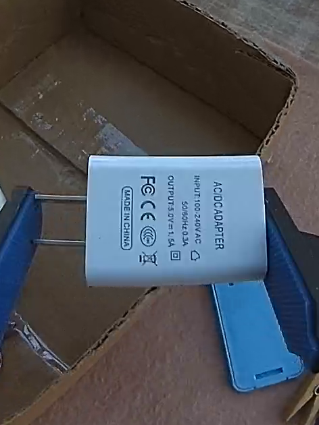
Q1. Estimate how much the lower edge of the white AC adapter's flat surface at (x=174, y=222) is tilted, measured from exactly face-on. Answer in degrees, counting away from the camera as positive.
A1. -7

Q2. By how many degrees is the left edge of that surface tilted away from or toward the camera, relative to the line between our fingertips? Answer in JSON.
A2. {"direction": "toward", "degrees": 1}

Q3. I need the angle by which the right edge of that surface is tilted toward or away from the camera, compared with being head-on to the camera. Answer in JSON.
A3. {"direction": "away", "degrees": 5}

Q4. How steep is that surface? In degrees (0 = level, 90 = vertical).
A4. 11 degrees.

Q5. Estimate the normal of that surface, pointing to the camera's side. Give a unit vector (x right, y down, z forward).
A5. [0.05, -0.14, -0.99]

